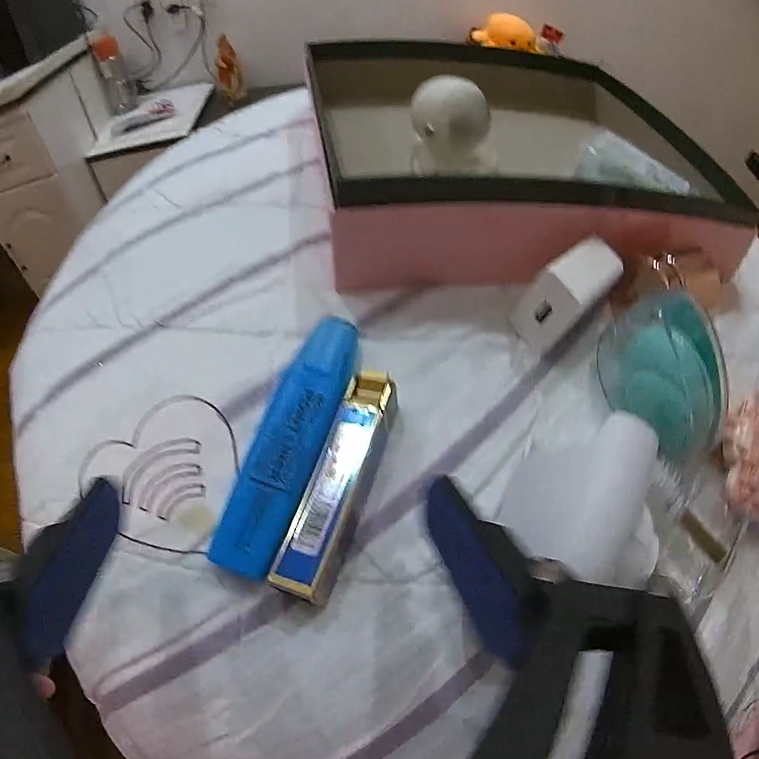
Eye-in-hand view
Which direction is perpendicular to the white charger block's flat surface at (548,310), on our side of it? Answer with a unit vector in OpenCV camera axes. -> (-0.80, 0.39, -0.46)
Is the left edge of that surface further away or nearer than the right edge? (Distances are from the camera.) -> further away
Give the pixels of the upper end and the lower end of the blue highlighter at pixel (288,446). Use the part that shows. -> (339,318) and (234,572)
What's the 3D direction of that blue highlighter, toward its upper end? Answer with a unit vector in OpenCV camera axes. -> (0.29, -0.87, 0.40)
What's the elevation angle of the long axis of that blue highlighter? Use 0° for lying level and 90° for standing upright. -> 9°
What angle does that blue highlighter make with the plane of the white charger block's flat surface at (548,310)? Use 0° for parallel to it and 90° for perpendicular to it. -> 49°
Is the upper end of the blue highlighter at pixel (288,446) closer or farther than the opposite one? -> farther
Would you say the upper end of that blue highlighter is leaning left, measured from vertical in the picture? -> no
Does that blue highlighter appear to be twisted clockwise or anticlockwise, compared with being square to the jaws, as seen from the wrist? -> clockwise
